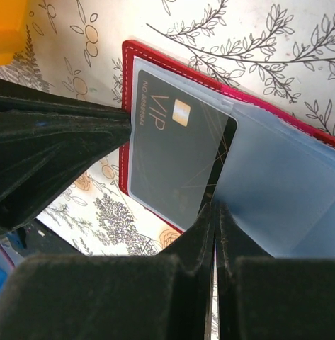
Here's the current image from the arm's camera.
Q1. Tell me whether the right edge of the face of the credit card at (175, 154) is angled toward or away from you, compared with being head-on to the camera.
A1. Toward me.

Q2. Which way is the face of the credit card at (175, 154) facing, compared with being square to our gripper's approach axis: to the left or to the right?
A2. To the left.

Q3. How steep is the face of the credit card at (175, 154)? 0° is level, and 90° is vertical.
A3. 3 degrees.

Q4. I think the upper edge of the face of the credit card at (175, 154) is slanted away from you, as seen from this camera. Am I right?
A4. No.

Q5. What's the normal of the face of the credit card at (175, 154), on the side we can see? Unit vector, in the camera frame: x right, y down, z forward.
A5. (-0.65, 0.41, -0.64)

